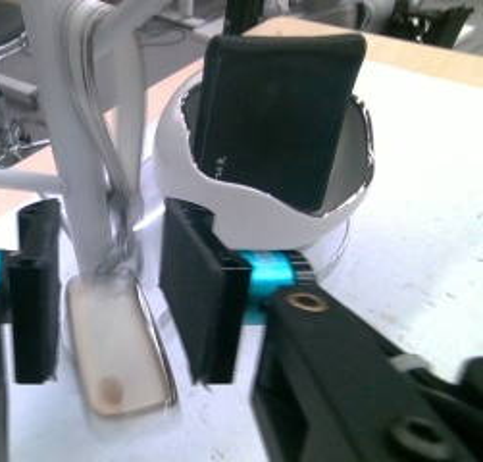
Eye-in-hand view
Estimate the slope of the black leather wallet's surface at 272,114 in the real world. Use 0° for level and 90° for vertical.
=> 72 deg
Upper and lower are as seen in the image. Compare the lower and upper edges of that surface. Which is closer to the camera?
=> Upper
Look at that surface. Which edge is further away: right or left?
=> Right
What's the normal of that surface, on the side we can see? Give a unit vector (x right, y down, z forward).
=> [0.43, 0.43, -0.79]
